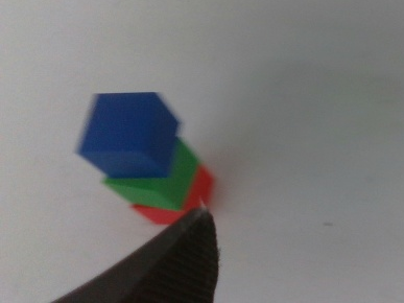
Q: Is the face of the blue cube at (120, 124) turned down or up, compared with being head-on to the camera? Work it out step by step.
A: Normal (right, down, forward): x=-0.34, y=-0.41, z=-0.85
Result: Up.
